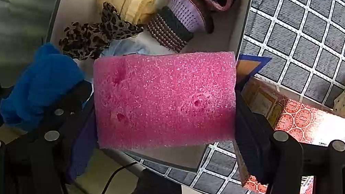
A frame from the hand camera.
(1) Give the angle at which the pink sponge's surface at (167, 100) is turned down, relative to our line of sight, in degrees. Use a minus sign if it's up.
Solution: 7
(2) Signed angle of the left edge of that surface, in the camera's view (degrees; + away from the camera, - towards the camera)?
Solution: -1
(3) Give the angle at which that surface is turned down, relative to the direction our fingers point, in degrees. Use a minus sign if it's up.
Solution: -25
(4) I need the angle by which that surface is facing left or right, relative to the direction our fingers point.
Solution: Right by 1 deg
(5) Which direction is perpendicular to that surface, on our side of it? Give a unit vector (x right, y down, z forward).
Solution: x=0.04, y=0.10, z=-0.99
